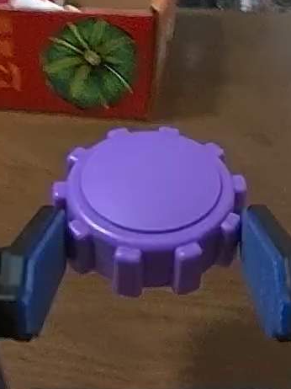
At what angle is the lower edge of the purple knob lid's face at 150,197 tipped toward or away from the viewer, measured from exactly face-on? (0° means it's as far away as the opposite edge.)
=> 42 deg toward the viewer
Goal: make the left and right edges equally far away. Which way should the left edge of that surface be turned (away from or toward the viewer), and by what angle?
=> turn it 3 deg away from the viewer
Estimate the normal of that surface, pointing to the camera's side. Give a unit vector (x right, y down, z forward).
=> [0.03, -0.67, -0.74]
